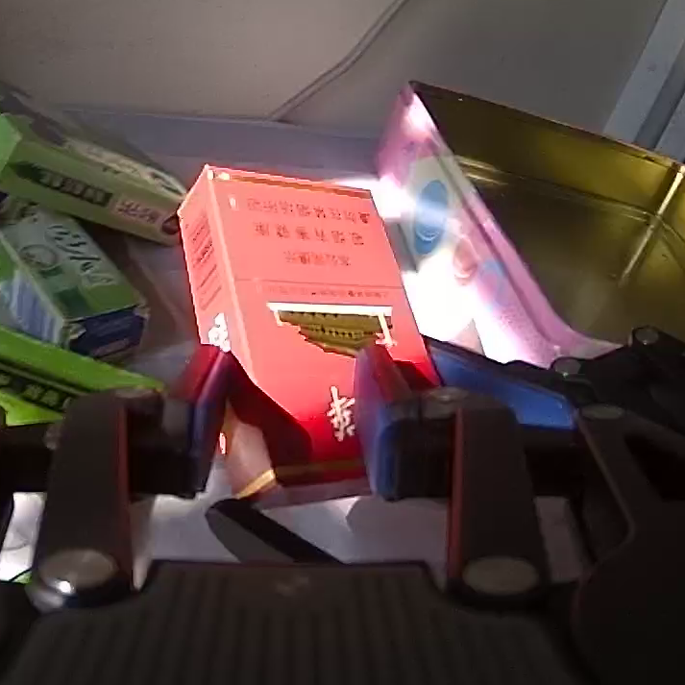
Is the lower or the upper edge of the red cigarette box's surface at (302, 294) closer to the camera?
Lower
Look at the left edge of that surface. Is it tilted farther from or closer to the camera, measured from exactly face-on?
Closer
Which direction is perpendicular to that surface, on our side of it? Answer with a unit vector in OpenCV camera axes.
x=0.45, y=-0.52, z=-0.73
